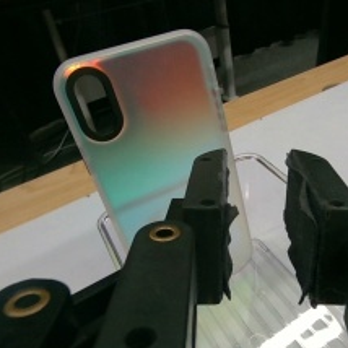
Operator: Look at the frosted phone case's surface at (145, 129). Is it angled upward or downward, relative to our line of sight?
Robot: Down
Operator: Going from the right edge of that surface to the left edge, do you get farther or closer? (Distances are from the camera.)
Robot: Closer
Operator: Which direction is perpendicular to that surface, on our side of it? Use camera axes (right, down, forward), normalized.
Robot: x=0.35, y=0.31, z=-0.88
